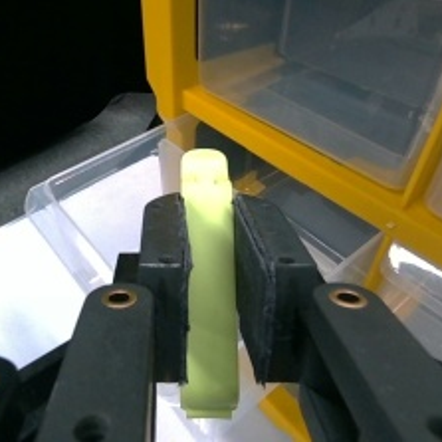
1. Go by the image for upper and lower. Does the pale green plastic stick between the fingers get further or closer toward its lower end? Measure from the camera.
Closer.
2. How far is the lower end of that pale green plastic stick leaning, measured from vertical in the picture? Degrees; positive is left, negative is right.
-2
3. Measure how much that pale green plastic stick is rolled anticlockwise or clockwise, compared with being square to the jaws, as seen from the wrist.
Anticlockwise by 1 deg.
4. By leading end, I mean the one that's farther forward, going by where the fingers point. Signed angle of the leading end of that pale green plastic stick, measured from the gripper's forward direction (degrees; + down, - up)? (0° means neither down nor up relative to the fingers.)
-51
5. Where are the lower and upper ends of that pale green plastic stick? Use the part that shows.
(217, 417) and (206, 149)
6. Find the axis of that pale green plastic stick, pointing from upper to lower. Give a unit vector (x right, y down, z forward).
[0.04, 0.95, -0.32]
